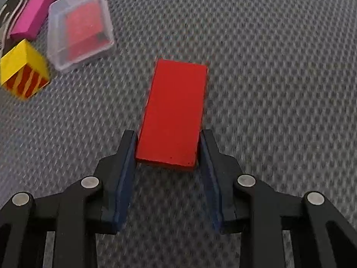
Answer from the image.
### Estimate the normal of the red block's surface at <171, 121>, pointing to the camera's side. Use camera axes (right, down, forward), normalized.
[0.09, -0.36, -0.93]

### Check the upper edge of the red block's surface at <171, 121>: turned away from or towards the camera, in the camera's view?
Away.

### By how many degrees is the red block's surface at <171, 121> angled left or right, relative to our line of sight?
Right by 4°.

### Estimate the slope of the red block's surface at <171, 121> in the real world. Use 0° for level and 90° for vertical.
15°.

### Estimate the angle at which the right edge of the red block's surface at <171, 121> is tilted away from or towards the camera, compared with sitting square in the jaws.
Away by 3°.

